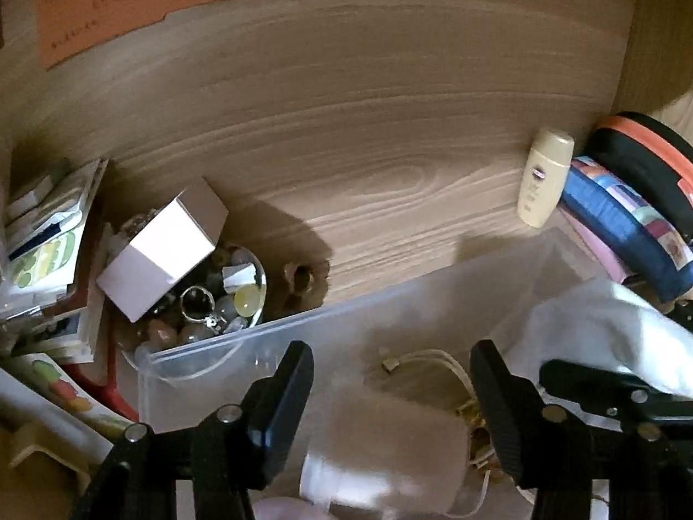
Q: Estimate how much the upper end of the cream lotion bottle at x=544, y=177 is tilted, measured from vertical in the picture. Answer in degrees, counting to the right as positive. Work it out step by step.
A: Ends: upper x=556, y=129; lower x=529, y=225
Result: 16
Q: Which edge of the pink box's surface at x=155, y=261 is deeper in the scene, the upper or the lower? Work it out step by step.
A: Normal (right, down, forward): (0.25, 0.42, -0.87)
Result: lower
